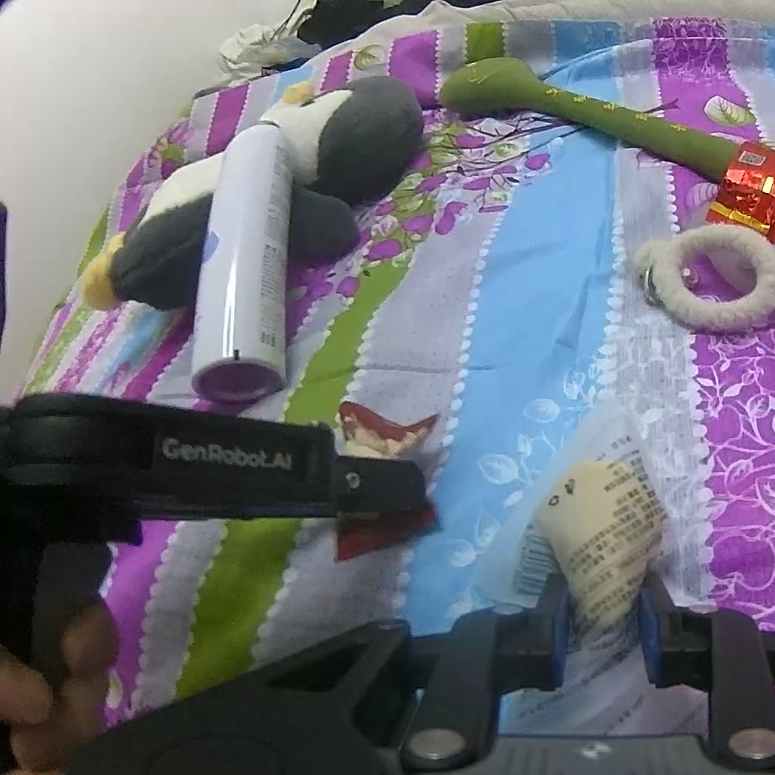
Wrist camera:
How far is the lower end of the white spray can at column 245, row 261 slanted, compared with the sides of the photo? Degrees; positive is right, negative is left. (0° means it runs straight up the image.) -6
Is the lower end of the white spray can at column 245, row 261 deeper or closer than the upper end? closer
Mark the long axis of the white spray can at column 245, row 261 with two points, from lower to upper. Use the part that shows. column 239, row 402 and column 268, row 122
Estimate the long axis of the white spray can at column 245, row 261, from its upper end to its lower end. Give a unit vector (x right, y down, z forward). [0.12, 0.90, -0.42]
